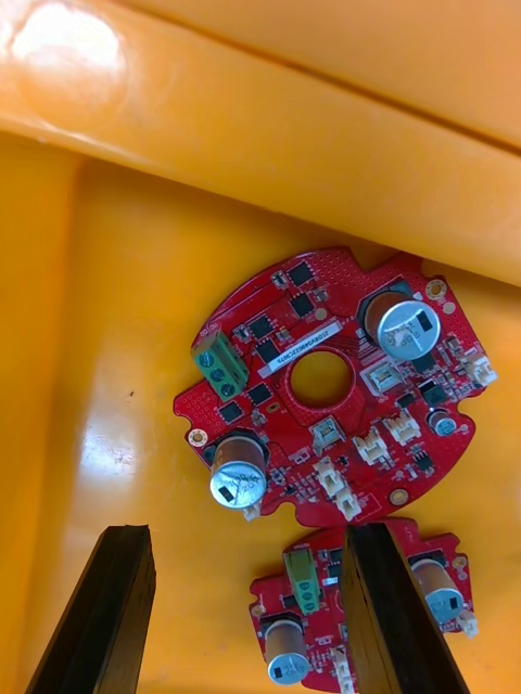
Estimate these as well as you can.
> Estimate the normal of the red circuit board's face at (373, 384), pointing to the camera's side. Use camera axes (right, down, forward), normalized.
x=0.02, y=0.28, z=-0.96
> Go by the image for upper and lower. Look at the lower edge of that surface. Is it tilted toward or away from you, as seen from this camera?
away from me
